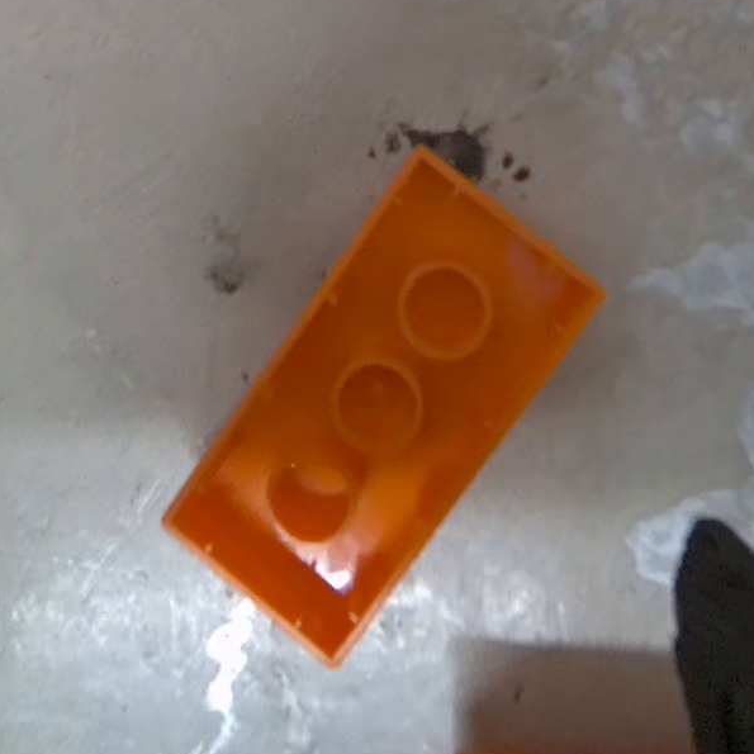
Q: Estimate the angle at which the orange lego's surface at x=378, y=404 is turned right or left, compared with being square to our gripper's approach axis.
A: Left by 7 deg
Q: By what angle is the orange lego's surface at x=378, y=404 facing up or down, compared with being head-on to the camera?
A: Down by 20 deg
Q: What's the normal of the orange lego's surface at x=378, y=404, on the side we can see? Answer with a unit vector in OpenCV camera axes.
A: x=-0.05, y=0.32, z=-0.95
